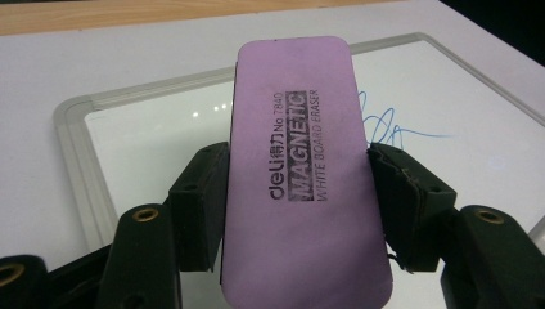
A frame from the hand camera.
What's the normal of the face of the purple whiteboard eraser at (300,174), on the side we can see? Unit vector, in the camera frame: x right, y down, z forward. (-0.02, -0.44, -0.90)
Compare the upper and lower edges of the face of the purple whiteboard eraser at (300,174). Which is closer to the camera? lower
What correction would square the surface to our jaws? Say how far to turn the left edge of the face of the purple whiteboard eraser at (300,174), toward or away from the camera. turn it toward the camera by 1 degree
